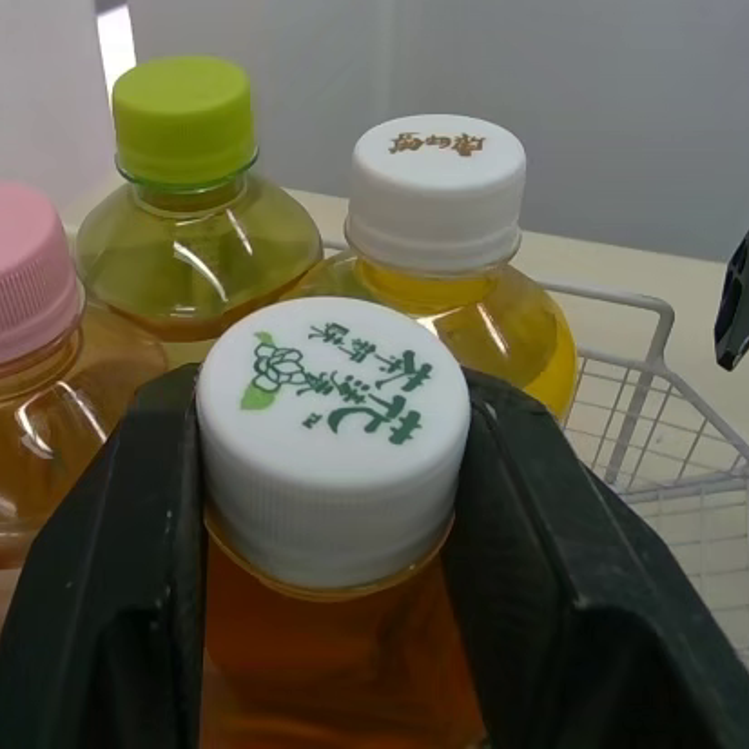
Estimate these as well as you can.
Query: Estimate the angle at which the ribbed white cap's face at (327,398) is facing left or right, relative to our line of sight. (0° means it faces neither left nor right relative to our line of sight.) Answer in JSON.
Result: {"direction": "right", "degrees": 3}
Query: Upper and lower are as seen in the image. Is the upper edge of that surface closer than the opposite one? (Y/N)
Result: N
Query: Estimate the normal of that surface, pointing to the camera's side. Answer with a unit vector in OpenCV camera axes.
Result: (0.08, -0.73, -0.68)
